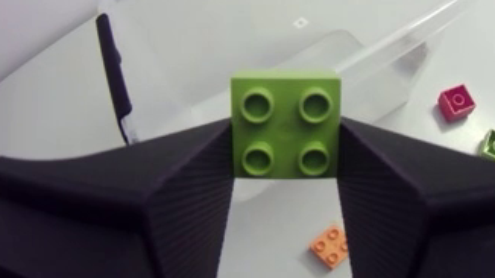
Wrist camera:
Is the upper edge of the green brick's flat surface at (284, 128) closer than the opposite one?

Yes

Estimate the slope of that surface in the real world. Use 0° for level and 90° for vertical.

41°

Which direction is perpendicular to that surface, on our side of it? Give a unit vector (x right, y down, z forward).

(-0.10, 0.26, -0.96)

